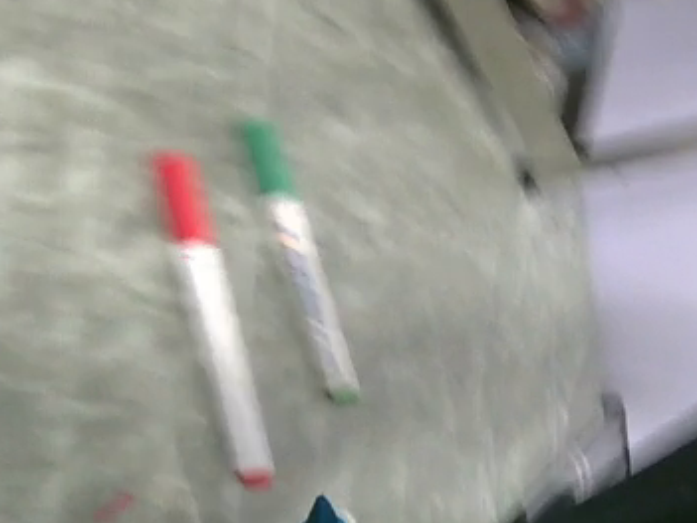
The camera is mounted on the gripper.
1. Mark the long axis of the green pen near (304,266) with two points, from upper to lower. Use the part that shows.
(255,118) and (349,402)
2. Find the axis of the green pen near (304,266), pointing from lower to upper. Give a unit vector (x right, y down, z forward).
[-0.29, -0.93, -0.23]
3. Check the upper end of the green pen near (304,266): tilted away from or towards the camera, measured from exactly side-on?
Towards
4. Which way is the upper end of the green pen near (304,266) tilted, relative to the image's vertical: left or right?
Left
